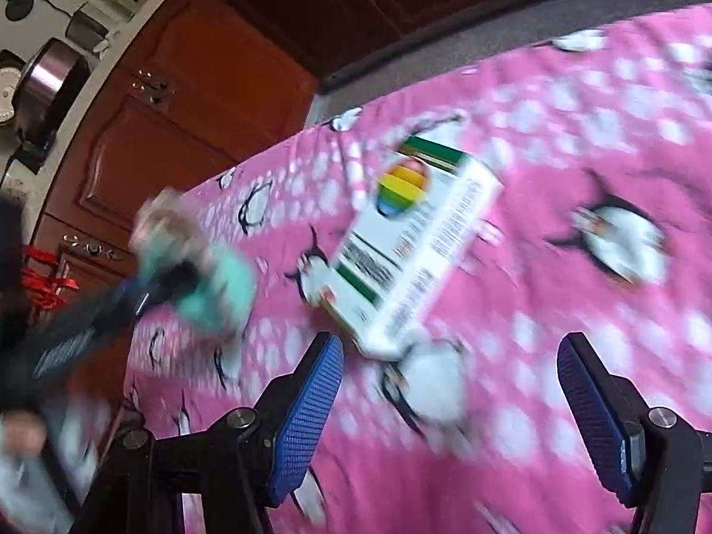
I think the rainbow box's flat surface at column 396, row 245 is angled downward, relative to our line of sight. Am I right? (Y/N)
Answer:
N
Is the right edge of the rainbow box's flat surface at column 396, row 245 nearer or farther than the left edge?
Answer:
Nearer.
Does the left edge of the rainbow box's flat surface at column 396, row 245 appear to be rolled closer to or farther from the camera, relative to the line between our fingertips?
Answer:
Farther from the camera.
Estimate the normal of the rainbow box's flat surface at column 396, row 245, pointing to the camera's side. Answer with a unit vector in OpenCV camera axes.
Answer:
x=-0.67, y=-0.26, z=-0.69
